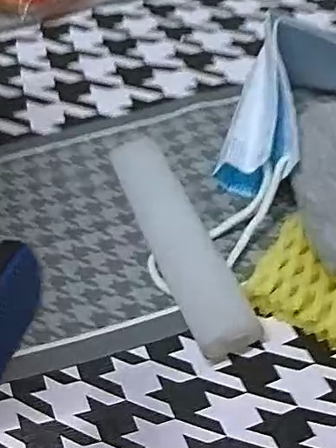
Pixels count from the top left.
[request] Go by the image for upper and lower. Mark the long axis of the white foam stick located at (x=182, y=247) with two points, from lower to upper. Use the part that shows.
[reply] (x=239, y=351) and (x=129, y=141)
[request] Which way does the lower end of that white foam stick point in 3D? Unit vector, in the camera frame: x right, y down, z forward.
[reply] [0.34, 0.69, -0.63]
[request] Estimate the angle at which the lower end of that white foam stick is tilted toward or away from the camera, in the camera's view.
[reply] toward by 38°
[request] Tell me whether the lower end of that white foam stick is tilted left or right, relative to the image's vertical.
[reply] right
